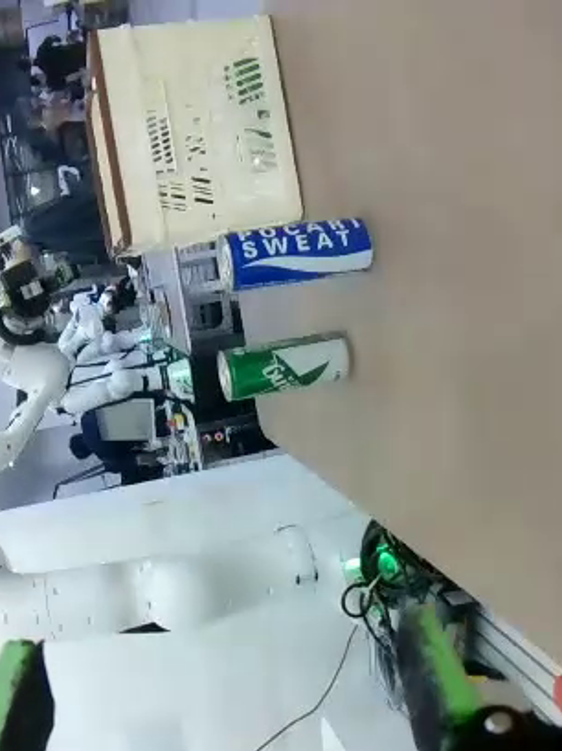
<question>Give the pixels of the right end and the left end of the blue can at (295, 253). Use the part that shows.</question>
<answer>(371, 241) and (219, 267)</answer>
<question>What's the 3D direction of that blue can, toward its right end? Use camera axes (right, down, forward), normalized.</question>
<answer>[0.95, -0.21, 0.24]</answer>
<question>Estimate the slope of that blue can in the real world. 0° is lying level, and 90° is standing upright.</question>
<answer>87 degrees.</answer>
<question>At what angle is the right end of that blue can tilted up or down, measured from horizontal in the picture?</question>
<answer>Up by 10 degrees.</answer>
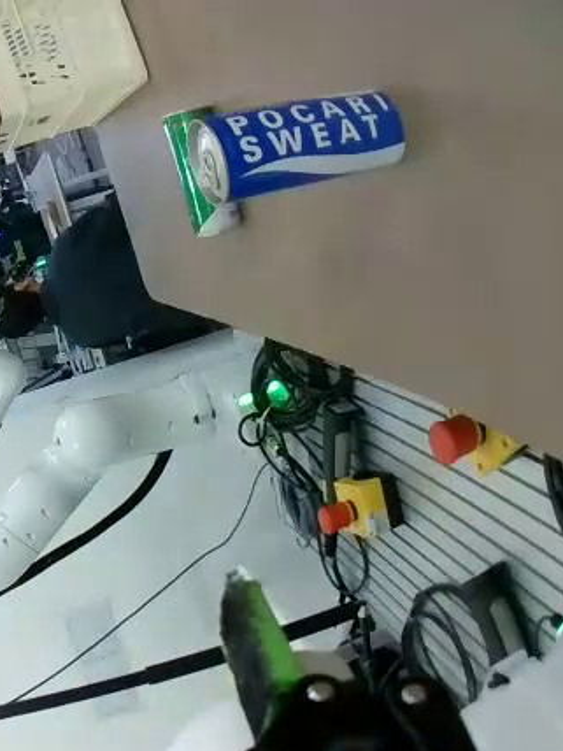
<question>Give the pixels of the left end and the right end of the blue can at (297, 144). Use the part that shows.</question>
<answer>(193, 171) and (401, 122)</answer>
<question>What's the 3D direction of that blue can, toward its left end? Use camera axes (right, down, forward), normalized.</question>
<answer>[-0.87, 0.33, -0.37]</answer>
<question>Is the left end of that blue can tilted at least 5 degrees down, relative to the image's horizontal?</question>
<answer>Yes.</answer>
